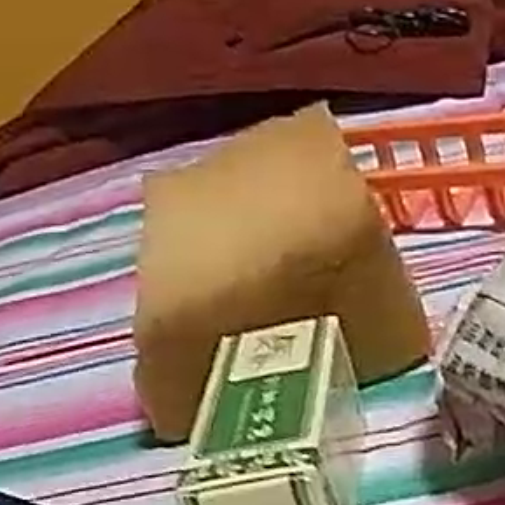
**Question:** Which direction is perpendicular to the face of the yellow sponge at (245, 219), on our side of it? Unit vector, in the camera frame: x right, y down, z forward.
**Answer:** [-0.37, -0.73, -0.58]

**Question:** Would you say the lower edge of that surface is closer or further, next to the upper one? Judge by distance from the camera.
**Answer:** closer

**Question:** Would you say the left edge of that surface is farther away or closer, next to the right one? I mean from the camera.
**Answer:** farther away

